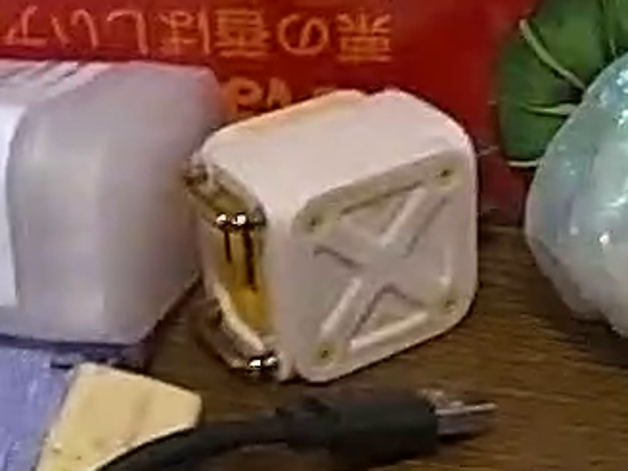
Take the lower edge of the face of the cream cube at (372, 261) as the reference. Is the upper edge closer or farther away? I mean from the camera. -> Closer
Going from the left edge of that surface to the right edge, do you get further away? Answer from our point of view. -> Yes
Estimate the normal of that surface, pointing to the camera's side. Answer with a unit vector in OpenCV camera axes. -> [0.49, 0.39, -0.78]
